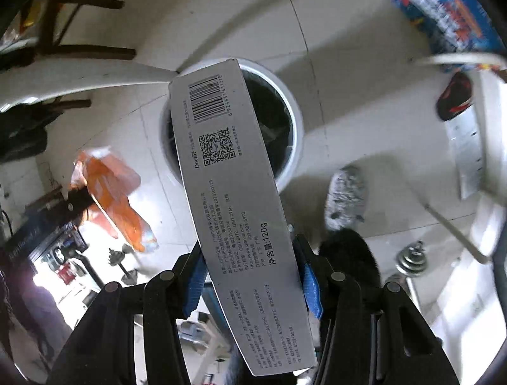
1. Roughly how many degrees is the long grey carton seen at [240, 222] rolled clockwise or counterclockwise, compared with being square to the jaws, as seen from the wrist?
CCW by 17°.
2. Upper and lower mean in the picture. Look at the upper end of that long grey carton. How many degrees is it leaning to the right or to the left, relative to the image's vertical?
Left by 16°.
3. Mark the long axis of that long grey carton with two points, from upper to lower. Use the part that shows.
[200, 65] and [289, 374]
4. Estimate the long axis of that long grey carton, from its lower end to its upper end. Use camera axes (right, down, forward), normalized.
x=-0.28, y=-0.96, z=0.06
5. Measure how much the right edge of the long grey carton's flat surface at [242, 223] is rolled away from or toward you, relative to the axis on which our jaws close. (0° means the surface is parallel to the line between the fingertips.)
Toward by 1°.
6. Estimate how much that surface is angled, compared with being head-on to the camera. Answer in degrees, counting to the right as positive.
-4
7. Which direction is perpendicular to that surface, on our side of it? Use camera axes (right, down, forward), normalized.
x=-0.01, y=-0.05, z=-1.00
